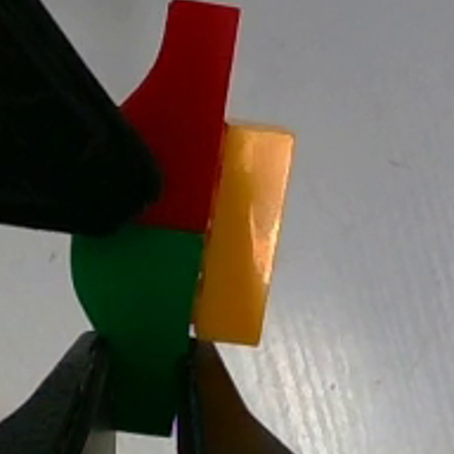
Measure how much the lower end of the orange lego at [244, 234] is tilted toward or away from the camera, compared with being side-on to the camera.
9 deg away from the camera

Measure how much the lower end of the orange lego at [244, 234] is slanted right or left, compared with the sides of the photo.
11 deg left

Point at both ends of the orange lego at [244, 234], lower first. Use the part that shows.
[224, 344] and [265, 124]

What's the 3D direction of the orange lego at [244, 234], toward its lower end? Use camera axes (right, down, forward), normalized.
[-0.18, 0.97, 0.15]

